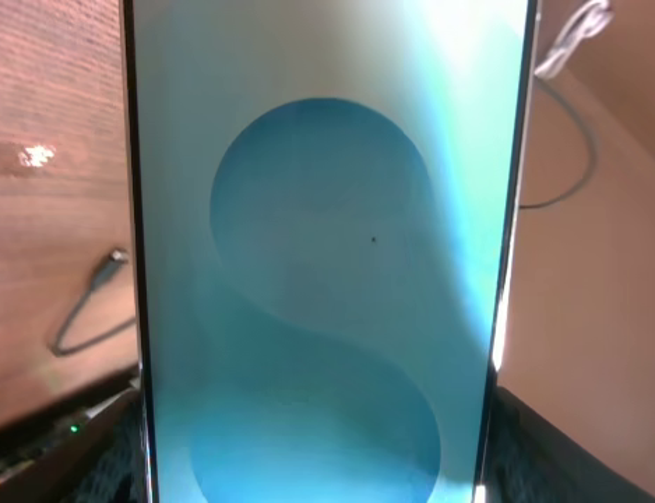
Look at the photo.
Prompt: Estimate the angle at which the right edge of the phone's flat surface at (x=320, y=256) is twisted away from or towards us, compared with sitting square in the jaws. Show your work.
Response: Normal (right, down, forward): [0.03, 0.19, -0.98]
Line between the fingertips: [1.00, 0.01, 0.03]
Result: 0 deg

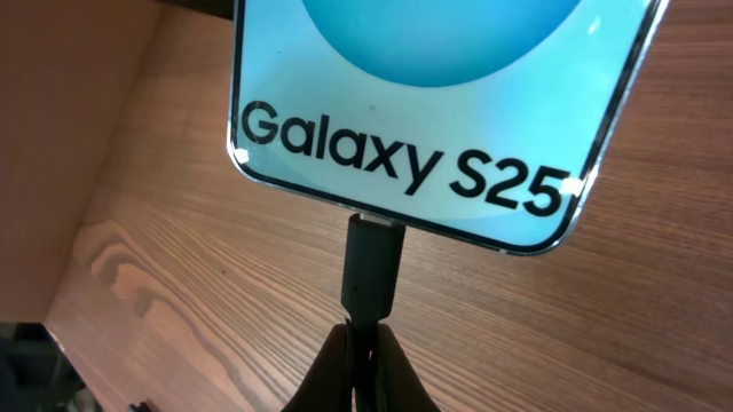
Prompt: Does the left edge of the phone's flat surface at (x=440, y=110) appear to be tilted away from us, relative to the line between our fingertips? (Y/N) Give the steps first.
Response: Normal (right, down, forward): [-0.27, 0.24, -0.93]
Line between the fingertips: [1.00, 0.01, 0.00]
Result: Y

